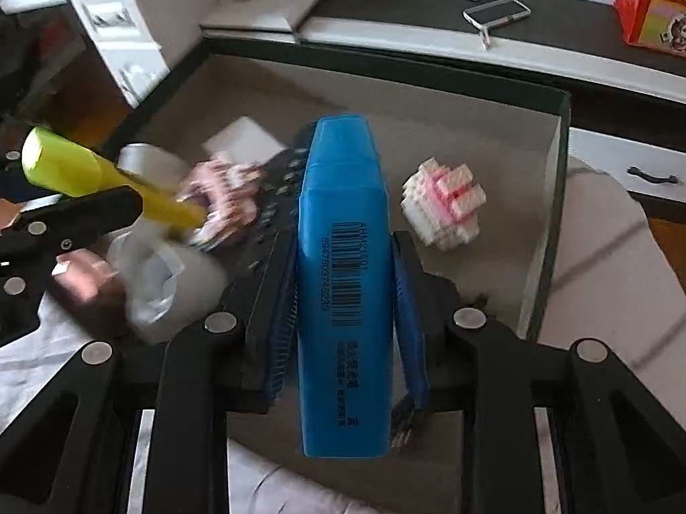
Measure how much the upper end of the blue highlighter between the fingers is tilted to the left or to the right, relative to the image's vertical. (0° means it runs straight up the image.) 1° left
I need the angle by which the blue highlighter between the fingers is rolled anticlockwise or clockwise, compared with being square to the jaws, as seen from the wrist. 1° anticlockwise
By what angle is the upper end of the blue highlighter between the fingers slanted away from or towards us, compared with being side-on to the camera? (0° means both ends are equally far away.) 9° away
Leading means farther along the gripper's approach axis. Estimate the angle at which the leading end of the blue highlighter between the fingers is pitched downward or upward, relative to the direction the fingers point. 47° up
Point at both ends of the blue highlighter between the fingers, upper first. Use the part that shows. (342, 114) and (349, 458)
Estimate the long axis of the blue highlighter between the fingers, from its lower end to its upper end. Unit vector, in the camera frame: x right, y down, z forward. [-0.02, -0.98, 0.20]
